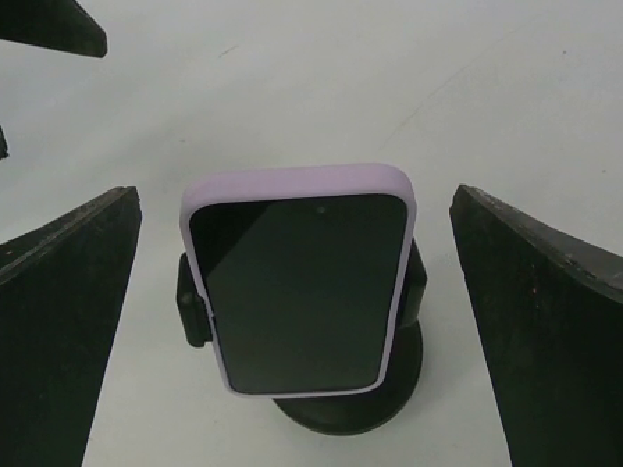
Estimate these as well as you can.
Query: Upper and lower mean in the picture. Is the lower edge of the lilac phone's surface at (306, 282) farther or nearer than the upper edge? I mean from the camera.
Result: Farther
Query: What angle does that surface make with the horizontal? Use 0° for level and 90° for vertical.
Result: 80 deg
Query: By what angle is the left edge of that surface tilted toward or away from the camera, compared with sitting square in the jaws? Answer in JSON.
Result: {"direction": "toward", "degrees": 5}
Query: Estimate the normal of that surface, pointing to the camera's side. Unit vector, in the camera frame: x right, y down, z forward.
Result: (0.11, 0.76, -0.64)
